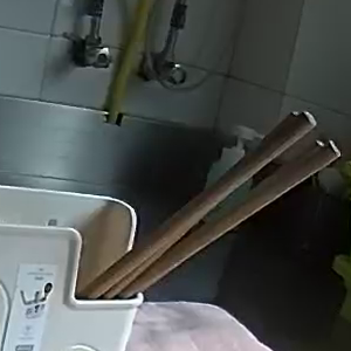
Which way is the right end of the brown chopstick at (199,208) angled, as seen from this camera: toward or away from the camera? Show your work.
Ends: right (310,114); left (88,303)
Axis, left to right (right, down, forward): (0.68, -0.63, -0.38)
Result: Toward
